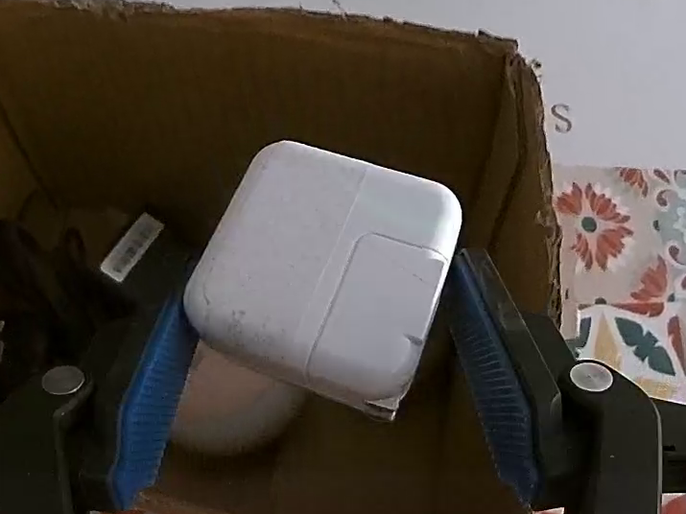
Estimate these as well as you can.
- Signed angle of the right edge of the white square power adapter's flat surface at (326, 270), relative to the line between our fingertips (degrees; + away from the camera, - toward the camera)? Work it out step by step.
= Normal (right, down, forward): [0.03, -0.34, -0.94]
Line between the fingertips: [1.00, 0.00, 0.04]
Result: 0
